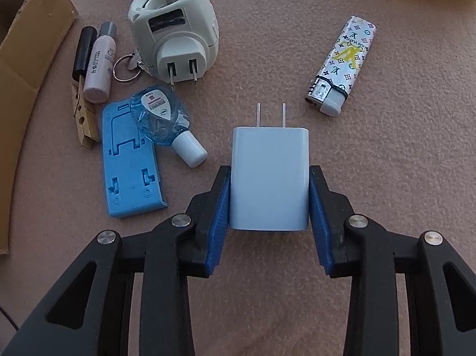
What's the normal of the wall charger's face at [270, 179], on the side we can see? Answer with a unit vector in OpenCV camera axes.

[-0.09, -0.18, -0.98]

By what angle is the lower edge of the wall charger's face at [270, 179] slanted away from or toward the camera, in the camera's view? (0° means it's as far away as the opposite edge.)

10° toward.

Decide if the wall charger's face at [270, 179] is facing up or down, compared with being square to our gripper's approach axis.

Up.

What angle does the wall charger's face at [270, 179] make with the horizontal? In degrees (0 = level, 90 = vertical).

2°.

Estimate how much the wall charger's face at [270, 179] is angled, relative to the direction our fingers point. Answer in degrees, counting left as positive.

-2

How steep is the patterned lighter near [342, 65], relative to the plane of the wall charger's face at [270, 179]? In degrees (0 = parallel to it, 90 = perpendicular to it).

2°.

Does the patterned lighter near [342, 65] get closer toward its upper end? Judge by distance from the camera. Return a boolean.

False

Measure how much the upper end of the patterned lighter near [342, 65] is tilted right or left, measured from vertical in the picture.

25° right.

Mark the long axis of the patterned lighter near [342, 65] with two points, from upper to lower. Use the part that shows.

[363, 19] and [320, 112]

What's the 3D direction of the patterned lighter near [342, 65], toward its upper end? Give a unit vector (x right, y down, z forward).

[0.51, -0.86, 0.08]

